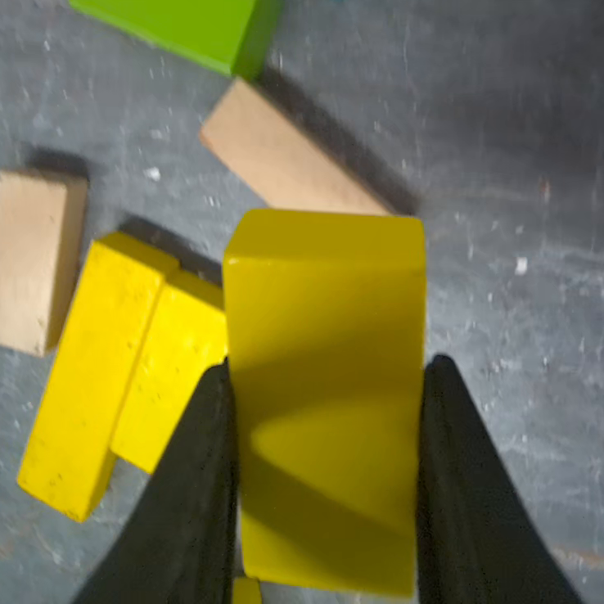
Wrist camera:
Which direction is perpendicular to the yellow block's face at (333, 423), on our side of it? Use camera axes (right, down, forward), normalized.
(-0.14, 0.53, -0.84)
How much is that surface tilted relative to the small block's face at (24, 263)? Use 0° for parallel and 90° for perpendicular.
14°
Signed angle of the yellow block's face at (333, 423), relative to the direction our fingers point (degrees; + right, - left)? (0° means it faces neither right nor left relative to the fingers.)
-7
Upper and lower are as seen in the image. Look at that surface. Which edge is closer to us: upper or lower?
Upper
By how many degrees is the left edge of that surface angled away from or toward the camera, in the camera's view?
7° away
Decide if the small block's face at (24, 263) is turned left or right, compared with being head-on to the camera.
Left
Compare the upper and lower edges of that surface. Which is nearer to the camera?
Upper
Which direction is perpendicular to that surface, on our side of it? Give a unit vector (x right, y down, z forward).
(-0.20, 0.32, -0.93)
